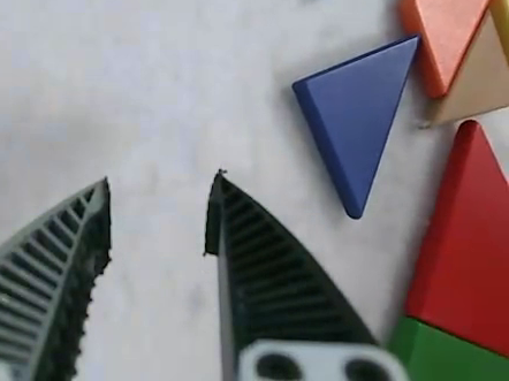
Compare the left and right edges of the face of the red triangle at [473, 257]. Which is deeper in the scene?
right
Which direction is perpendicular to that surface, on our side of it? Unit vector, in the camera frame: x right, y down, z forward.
(0.34, 0.02, -0.94)
